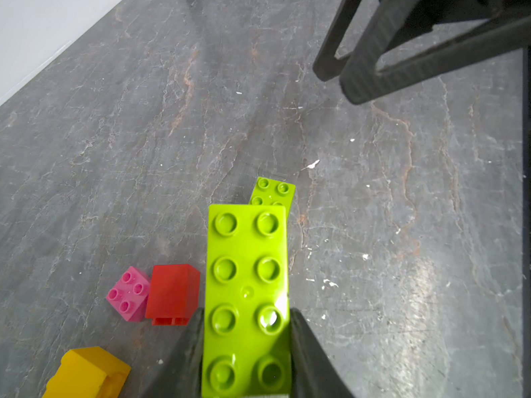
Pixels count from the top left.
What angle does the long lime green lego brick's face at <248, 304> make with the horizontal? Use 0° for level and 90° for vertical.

16°

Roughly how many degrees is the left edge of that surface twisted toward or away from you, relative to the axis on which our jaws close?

toward by 3°

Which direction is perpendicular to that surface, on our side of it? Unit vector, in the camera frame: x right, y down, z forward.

x=0.13, y=-0.26, z=-0.96

